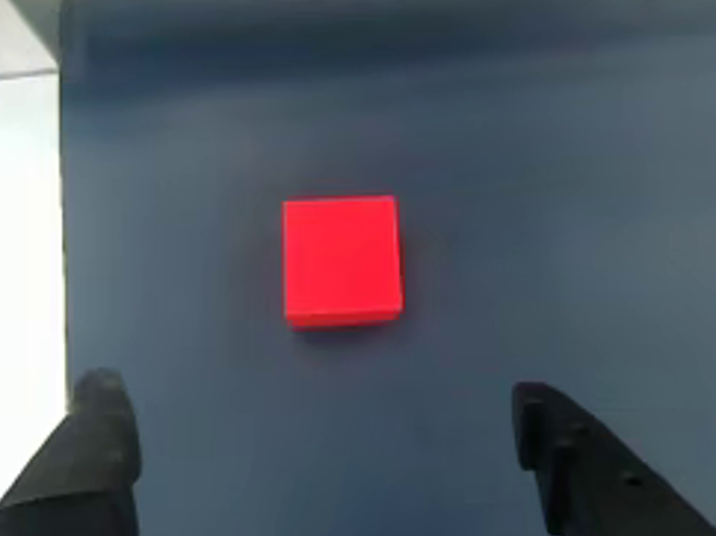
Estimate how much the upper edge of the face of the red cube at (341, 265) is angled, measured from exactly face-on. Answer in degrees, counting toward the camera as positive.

-10

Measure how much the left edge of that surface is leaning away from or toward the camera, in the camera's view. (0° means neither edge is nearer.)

Toward the camera by 1°.

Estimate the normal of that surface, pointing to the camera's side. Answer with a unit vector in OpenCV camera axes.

(0.05, -0.16, -0.99)

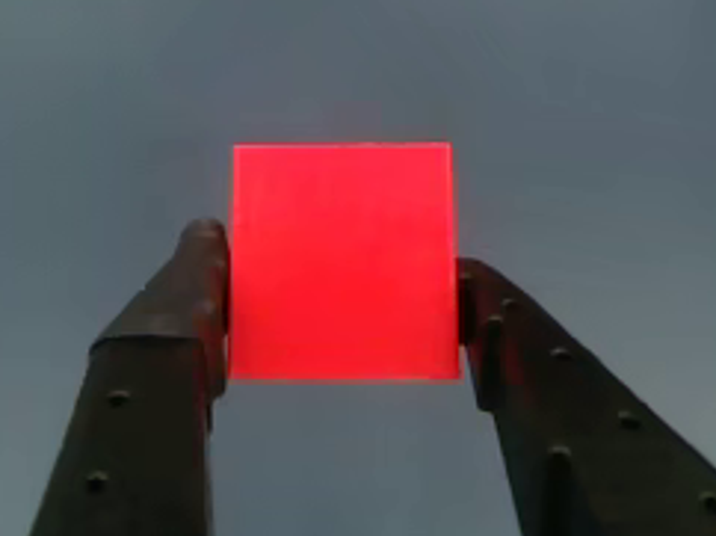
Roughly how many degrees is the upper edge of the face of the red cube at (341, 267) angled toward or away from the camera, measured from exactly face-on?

Toward the camera by 6°.

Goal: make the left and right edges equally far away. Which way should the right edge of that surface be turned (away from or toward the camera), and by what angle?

Turn it away from the camera by 1°.

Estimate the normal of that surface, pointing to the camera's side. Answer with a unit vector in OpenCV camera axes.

(0.00, 0.10, -0.99)

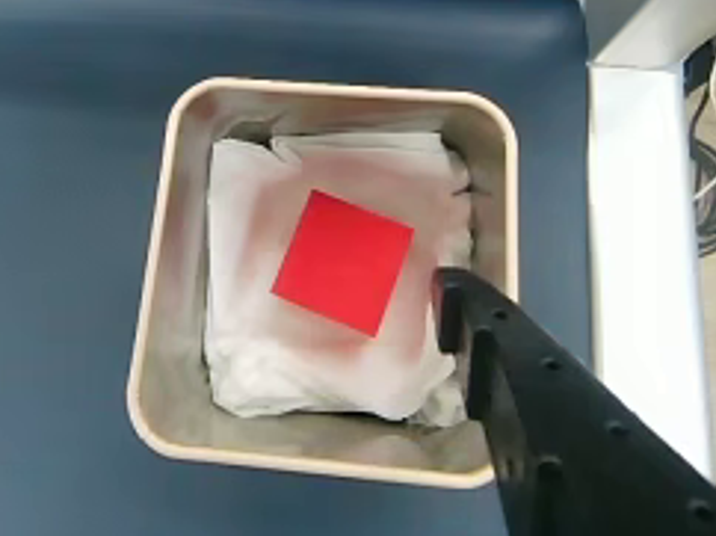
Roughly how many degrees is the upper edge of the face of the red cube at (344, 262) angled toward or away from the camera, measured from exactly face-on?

Away from the camera by 5°.

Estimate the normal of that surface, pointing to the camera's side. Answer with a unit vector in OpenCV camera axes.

(0.03, -0.08, -1.00)

